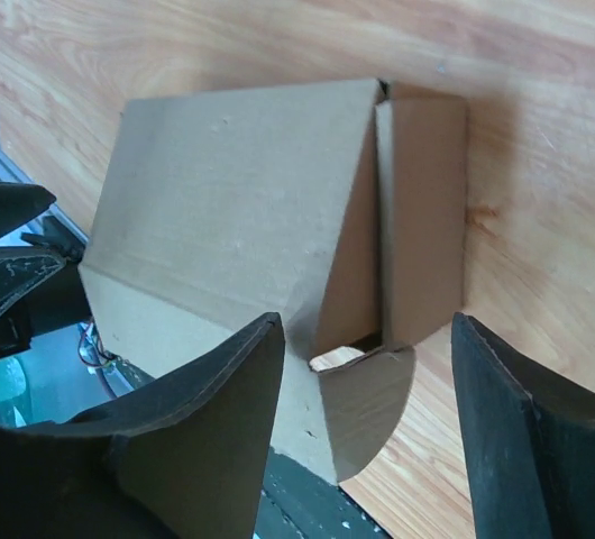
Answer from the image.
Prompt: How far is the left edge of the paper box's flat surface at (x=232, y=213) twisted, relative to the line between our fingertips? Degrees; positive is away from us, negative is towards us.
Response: 34

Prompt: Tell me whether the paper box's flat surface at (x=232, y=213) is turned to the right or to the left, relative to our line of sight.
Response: To the left.

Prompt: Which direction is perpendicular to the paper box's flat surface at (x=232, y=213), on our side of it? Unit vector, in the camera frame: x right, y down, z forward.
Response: x=-0.69, y=-0.17, z=-0.71

